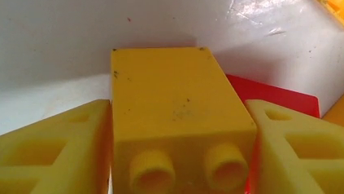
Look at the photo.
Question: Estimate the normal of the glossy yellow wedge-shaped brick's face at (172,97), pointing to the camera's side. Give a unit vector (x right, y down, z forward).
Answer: [0.03, -0.81, -0.59]

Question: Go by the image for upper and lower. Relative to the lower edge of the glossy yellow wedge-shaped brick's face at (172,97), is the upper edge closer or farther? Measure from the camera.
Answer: farther

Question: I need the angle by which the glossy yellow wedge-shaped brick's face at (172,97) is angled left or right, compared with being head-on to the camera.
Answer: 3 deg right

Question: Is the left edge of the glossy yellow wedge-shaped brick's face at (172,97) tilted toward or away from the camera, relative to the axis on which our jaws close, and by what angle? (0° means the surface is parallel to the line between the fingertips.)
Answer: 3 deg toward

